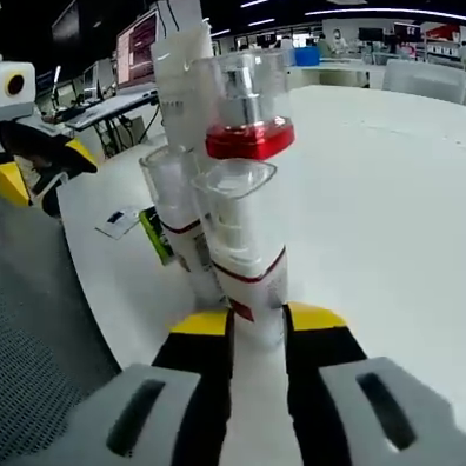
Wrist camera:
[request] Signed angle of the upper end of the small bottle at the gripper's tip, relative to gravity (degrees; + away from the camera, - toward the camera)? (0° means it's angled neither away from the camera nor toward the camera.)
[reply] 2
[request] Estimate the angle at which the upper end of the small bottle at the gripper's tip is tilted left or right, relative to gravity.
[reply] 2 degrees right.
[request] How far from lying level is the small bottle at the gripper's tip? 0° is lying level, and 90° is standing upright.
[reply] 87 degrees.
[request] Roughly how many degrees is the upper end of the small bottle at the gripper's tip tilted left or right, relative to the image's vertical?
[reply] 11 degrees left.
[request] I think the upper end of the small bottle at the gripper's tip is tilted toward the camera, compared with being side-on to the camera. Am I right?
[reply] Yes.
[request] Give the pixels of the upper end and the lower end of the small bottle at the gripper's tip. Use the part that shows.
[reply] (x=230, y=159) and (x=266, y=348)
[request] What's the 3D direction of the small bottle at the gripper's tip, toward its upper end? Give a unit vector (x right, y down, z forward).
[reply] [-0.16, -0.78, -0.60]
